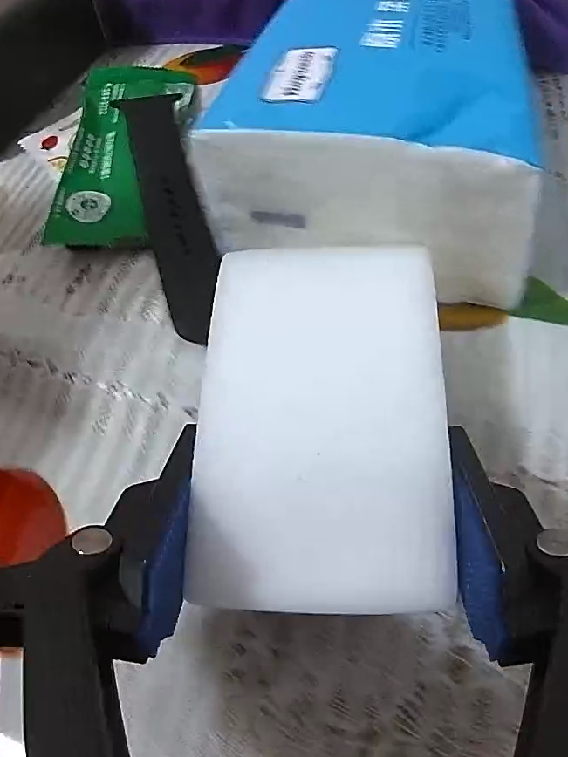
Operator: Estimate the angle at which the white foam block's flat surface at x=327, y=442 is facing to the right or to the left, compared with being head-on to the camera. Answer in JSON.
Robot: {"direction": "left", "degrees": 4}
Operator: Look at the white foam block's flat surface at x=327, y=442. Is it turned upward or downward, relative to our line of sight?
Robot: up
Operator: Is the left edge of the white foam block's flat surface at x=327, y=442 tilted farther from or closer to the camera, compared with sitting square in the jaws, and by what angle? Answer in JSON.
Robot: {"direction": "farther", "degrees": 4}
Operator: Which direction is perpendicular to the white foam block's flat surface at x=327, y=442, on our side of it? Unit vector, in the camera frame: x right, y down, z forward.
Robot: [-0.13, -0.45, -0.88]
